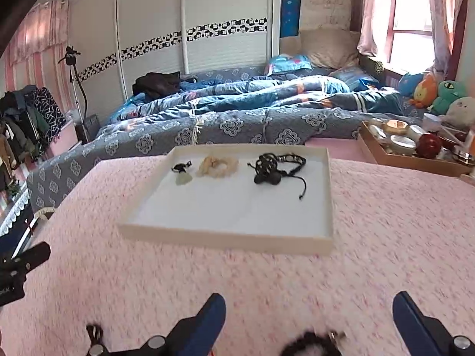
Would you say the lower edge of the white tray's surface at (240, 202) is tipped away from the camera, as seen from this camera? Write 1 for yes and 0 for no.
0
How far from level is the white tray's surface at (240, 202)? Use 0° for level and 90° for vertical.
1 deg
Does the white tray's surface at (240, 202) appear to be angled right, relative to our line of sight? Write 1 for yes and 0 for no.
0
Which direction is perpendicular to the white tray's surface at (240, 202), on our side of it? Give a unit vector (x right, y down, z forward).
x=-0.13, y=-0.81, z=-0.56
